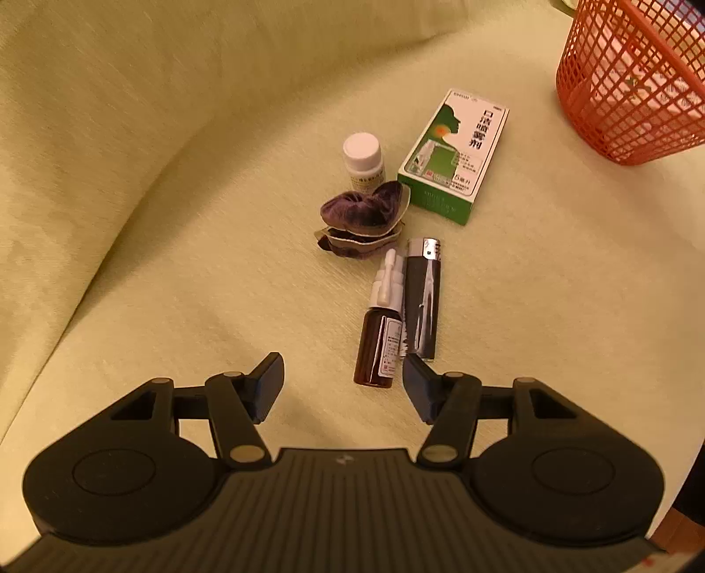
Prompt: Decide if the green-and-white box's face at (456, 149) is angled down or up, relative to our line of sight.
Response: Up.

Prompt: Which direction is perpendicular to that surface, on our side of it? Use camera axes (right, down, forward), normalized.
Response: (-0.07, -0.34, -0.94)

